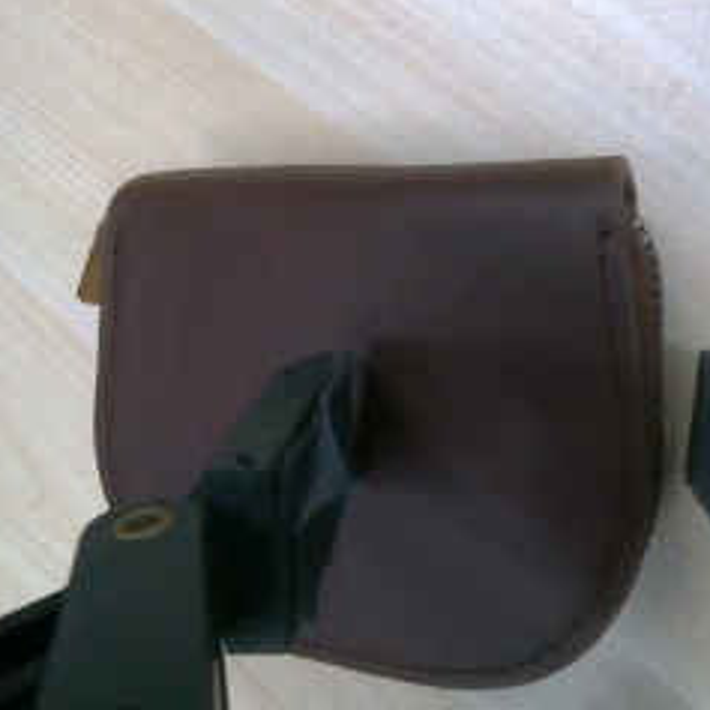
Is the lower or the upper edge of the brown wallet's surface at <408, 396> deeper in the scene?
Lower
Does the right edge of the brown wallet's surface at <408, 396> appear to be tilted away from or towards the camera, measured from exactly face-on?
Towards
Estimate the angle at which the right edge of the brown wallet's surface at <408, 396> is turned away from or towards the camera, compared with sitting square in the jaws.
19 degrees towards
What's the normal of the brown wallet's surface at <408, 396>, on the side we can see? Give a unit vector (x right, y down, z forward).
[-0.47, 0.10, -0.88]
